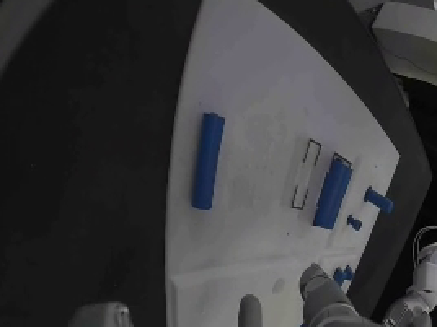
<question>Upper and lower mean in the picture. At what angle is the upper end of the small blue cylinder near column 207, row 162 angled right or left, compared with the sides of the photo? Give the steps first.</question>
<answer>Ends: upper column 215, row 114; lower column 201, row 209
Result: 8 degrees right</answer>
